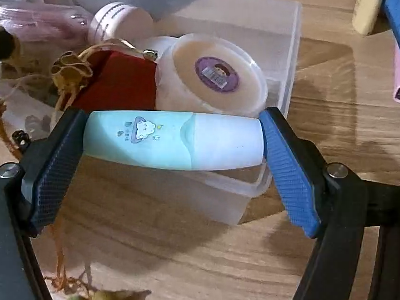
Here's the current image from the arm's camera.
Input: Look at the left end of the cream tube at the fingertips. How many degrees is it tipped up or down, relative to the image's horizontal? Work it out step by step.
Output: Ends: left [84, 134]; right [263, 142]
Result: 3 deg up
